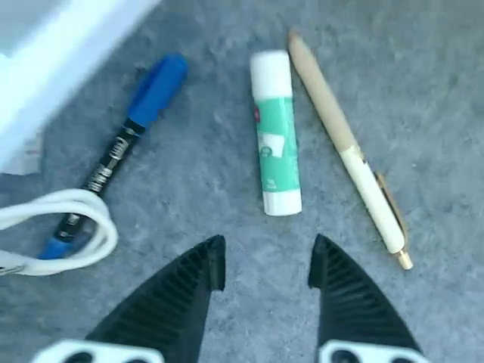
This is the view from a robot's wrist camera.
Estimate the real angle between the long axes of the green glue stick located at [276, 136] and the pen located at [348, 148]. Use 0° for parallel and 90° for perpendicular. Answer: 24 degrees
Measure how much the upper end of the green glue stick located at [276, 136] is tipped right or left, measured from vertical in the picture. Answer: 5 degrees left
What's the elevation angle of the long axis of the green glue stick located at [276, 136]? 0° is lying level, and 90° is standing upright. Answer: 2 degrees
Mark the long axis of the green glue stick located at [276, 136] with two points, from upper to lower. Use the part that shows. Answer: [269, 50] and [283, 215]
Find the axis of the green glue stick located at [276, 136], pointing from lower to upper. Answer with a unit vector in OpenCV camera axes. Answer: [-0.09, -0.99, -0.07]
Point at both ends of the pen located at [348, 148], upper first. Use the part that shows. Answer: [288, 33] and [412, 267]
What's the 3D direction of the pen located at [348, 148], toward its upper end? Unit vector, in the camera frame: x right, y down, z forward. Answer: [-0.49, -0.87, -0.08]
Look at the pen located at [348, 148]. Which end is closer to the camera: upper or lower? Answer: upper
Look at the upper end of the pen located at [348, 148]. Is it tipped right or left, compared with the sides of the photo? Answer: left
